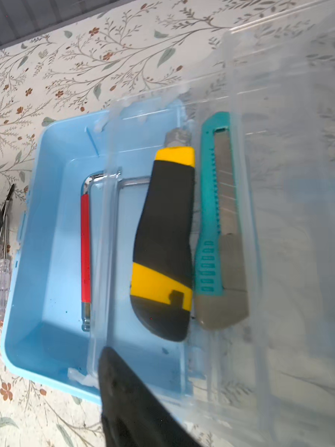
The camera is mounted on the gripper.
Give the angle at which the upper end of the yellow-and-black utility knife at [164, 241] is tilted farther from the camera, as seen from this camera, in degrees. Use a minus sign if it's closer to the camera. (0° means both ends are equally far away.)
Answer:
23
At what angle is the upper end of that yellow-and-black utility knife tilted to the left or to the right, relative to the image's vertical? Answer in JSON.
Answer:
{"direction": "right", "degrees": 7}
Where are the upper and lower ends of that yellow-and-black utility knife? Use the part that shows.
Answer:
[175, 146] and [153, 336]
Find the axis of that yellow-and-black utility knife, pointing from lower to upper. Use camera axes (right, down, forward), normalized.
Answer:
[0.10, -0.91, 0.40]
